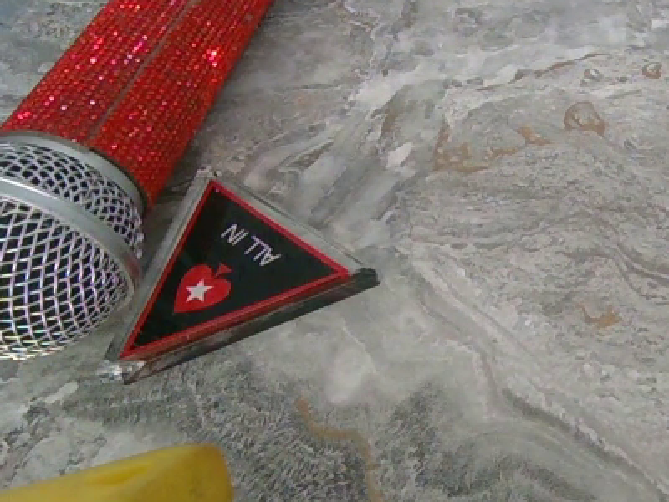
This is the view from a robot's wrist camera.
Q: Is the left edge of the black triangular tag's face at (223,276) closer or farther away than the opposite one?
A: farther away
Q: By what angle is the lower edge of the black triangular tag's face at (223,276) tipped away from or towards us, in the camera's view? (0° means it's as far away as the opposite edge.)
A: 35 degrees towards
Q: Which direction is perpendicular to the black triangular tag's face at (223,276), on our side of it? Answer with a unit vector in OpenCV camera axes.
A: [-0.27, -0.56, -0.79]
